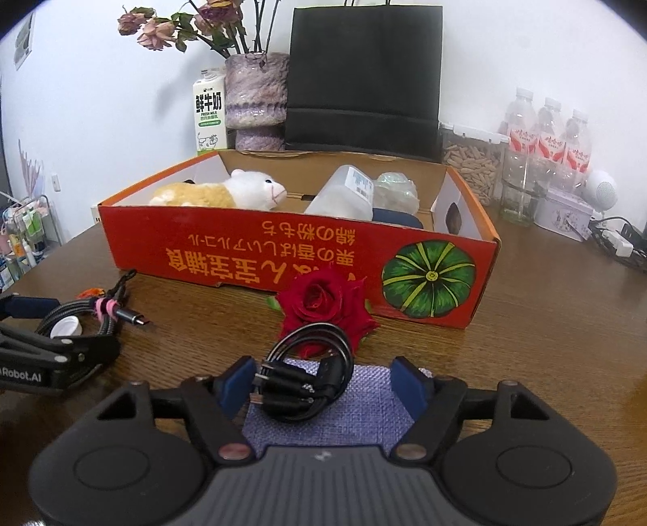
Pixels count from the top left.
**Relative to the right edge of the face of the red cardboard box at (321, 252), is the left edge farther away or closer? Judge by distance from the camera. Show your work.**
Normal (right, down, forward): x=-0.24, y=0.53, z=-0.82
Result: Farther away.

